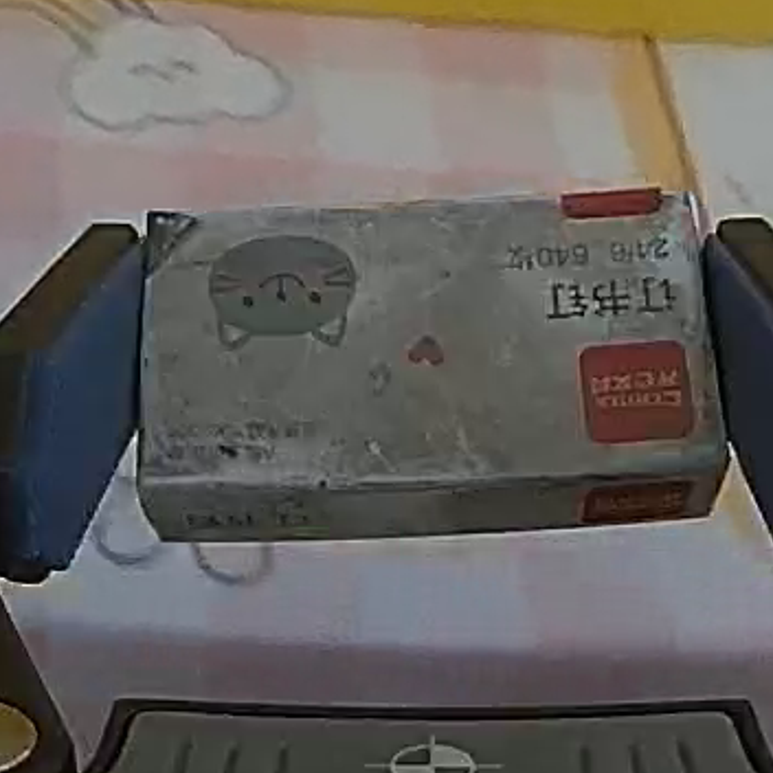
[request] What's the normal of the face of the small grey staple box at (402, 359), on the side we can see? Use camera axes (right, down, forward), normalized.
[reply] x=-0.04, y=-0.43, z=-0.90
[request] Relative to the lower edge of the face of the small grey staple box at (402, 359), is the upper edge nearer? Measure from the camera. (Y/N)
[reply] N
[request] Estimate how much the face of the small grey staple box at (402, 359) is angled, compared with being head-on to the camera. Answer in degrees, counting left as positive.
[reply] 2
